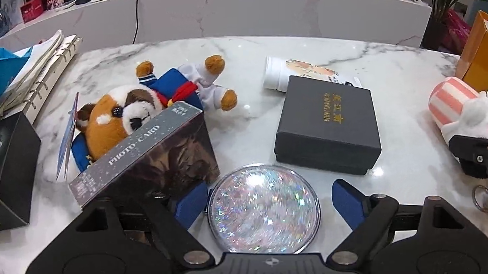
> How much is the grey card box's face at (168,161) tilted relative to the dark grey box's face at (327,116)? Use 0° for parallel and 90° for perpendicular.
77°
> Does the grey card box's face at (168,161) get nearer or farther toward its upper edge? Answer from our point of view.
nearer
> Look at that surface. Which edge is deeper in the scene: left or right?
right
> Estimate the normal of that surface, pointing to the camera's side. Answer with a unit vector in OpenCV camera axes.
(0.73, 0.32, -0.61)
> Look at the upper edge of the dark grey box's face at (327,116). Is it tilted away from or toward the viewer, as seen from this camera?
away
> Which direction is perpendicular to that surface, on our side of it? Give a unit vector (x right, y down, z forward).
(-0.01, -0.67, -0.75)
